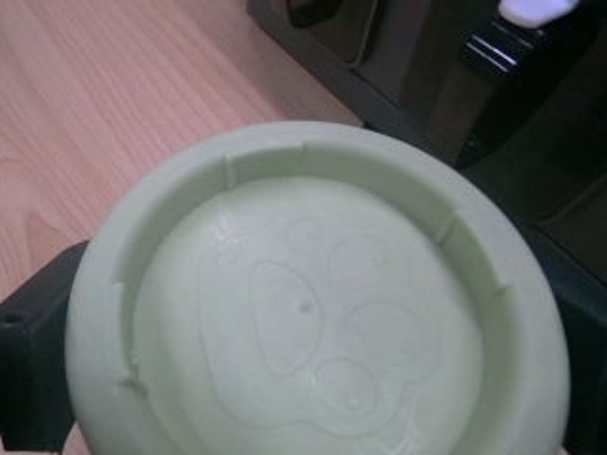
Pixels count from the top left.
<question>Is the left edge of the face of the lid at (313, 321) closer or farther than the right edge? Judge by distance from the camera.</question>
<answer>closer</answer>
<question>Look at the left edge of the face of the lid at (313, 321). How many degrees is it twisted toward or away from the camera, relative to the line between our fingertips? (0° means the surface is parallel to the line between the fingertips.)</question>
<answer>toward the camera by 1°</answer>
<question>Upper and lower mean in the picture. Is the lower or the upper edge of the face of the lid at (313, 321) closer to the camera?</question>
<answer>the lower edge</answer>
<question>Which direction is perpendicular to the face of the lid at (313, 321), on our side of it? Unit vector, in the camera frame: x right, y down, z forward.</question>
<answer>[0.12, -0.47, -0.87]</answer>
